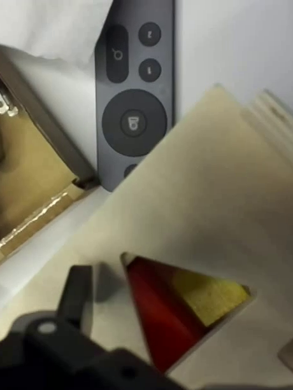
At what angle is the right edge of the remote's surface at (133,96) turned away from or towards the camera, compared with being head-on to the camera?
7 degrees towards the camera
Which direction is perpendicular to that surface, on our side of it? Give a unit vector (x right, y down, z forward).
[-0.09, 0.17, -0.98]
